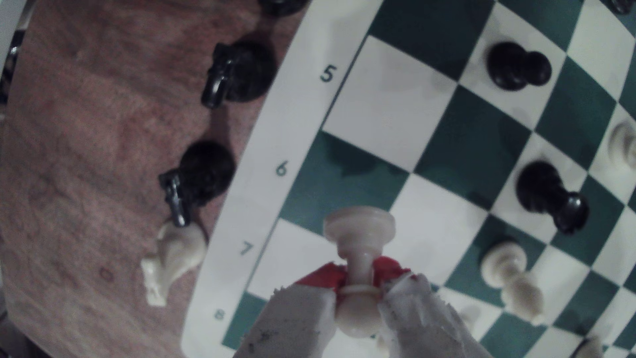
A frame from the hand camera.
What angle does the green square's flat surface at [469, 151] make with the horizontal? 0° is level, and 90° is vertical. 0°
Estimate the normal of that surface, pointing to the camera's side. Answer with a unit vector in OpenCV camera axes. x=-0.04, y=0.30, z=-0.95
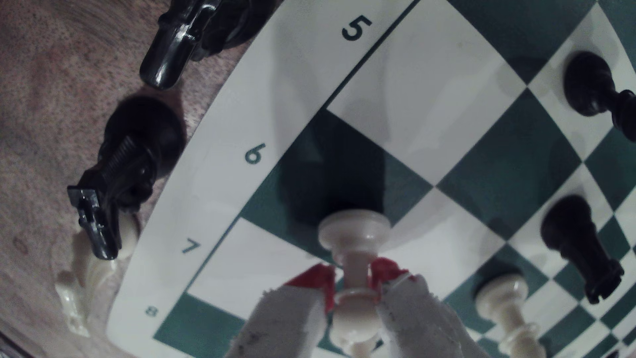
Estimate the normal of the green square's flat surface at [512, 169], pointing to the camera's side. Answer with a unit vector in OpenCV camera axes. x=0.05, y=0.54, z=-0.84
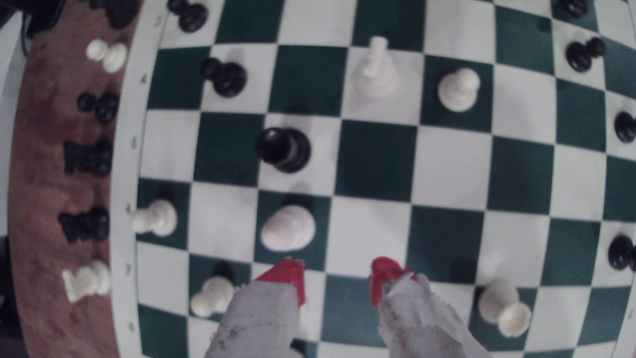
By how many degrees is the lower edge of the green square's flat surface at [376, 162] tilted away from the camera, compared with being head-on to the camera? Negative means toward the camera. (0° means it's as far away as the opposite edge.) -5
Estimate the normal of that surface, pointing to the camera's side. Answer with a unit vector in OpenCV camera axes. x=-0.17, y=-0.05, z=-0.98
